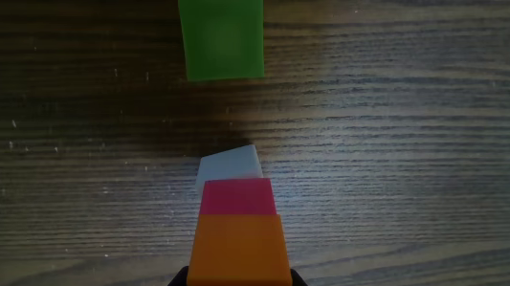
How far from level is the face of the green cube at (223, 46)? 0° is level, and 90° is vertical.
1 degree
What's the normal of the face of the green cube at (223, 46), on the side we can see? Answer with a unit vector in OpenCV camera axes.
(0.06, 0.36, -0.93)
